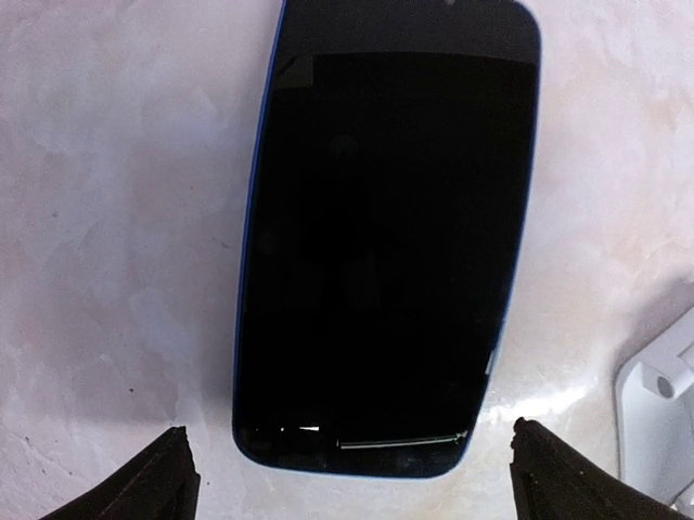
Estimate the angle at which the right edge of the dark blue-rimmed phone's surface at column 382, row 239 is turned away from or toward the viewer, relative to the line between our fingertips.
3° away from the viewer
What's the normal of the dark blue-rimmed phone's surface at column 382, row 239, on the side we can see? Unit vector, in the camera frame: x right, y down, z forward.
[0.05, 0.15, -0.99]
